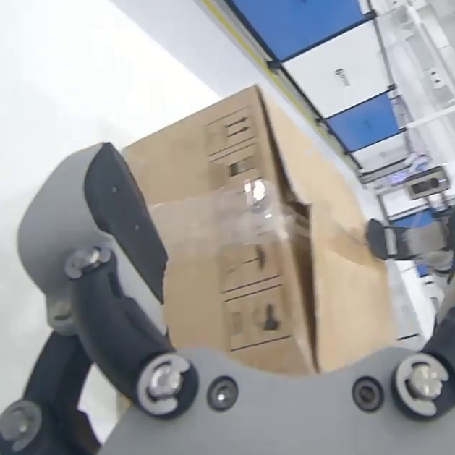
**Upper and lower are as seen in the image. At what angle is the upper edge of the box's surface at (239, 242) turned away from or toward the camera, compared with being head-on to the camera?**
away by 9°

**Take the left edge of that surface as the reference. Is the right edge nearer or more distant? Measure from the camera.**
nearer

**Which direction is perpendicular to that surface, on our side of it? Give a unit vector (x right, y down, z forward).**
x=-0.53, y=-0.18, z=-0.83

